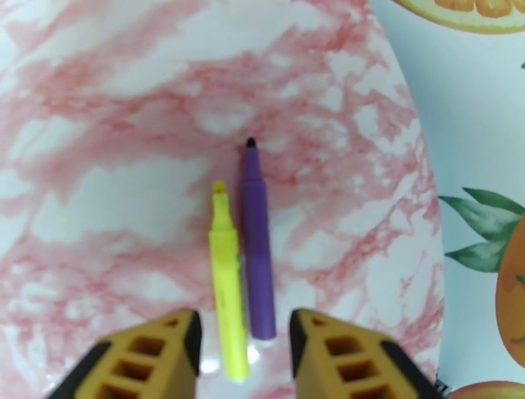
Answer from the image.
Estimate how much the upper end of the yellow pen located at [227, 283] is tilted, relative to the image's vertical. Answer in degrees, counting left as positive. 6
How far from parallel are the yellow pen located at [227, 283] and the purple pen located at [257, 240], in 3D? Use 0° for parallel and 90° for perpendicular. 1 degree
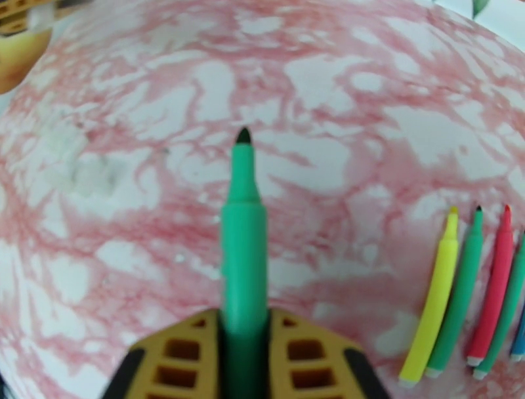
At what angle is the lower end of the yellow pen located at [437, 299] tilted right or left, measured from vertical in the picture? 15 degrees left
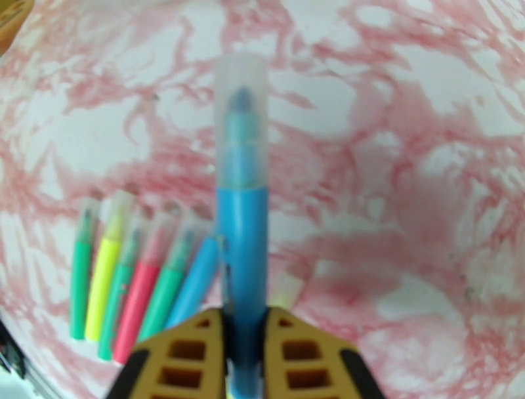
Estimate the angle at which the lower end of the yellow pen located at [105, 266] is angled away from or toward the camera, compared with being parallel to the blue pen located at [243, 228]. 1 degree toward
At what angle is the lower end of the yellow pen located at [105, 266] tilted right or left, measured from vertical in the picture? 14 degrees left
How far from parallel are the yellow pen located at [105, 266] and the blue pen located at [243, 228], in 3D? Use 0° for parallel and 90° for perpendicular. 23 degrees
